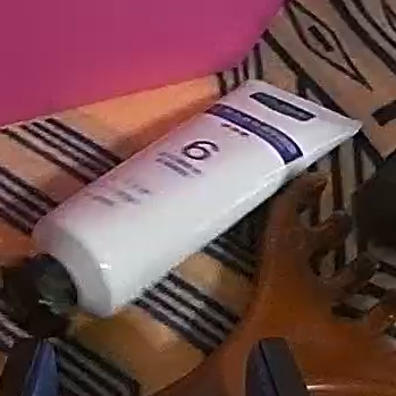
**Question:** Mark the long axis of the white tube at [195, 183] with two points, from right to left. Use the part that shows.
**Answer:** [332, 85] and [58, 280]

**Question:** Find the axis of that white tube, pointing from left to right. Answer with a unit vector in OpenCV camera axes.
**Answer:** x=0.62, y=-0.45, z=0.64

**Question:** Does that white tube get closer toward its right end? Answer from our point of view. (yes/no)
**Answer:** no

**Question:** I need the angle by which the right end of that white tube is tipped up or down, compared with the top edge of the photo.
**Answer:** up by 35 degrees

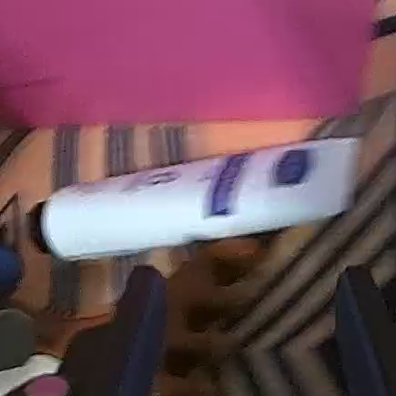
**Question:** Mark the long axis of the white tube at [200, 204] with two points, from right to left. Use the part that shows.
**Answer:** [365, 171] and [35, 234]

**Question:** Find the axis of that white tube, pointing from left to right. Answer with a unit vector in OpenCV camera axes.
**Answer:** x=0.90, y=-0.18, z=-0.40

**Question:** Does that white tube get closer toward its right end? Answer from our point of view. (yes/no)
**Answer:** yes

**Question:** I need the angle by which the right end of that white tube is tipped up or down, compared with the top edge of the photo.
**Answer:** up by 11 degrees

